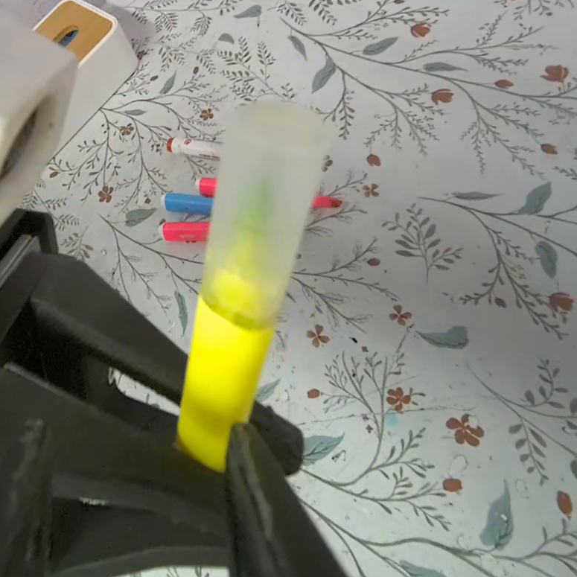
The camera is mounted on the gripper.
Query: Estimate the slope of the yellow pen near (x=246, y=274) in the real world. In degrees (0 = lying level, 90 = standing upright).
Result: 53 deg
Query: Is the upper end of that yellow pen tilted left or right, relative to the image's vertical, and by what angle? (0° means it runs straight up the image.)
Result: right by 14 deg
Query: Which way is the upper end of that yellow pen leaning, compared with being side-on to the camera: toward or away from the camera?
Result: toward the camera
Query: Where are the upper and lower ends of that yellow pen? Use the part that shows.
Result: (x=288, y=102) and (x=200, y=463)
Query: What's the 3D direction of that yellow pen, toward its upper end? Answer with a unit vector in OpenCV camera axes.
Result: x=0.25, y=-0.74, z=-0.62
